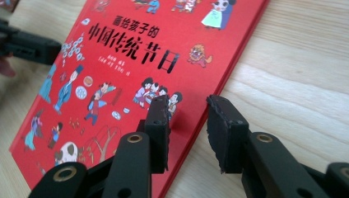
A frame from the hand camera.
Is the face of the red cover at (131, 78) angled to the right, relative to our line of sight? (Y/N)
N
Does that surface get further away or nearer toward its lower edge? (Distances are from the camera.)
nearer
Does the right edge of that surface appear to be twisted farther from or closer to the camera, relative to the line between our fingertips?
closer
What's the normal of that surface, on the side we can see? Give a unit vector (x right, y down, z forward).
(-0.41, -0.26, -0.88)
